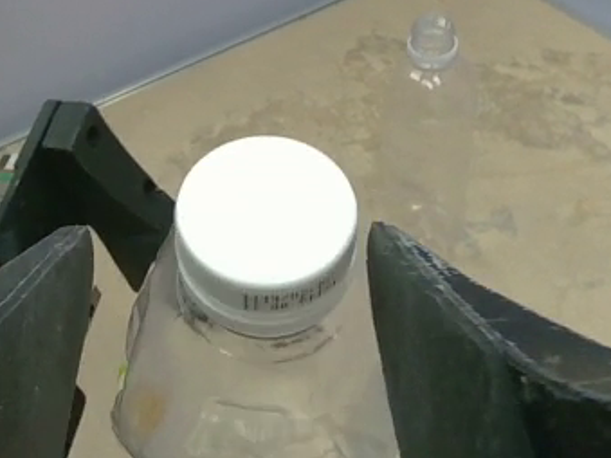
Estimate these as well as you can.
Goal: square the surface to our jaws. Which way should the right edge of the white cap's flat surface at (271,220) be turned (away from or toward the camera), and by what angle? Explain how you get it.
Normal (right, down, forward): (0.05, -0.50, -0.87)
Line between the fingertips: (1.00, 0.00, 0.10)
Result: turn it away from the camera by 2°

